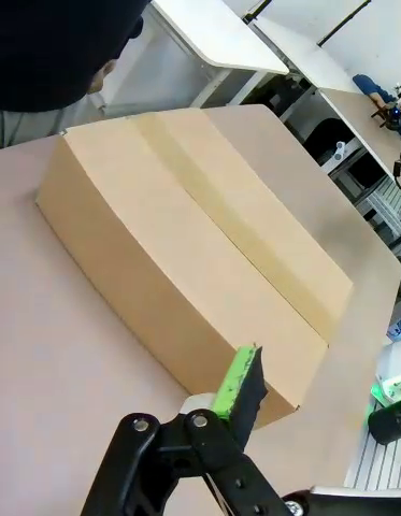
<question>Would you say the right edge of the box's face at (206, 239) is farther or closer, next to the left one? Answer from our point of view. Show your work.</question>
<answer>Normal (right, down, forward): [0.51, -0.55, -0.66]
Result: Farther</answer>
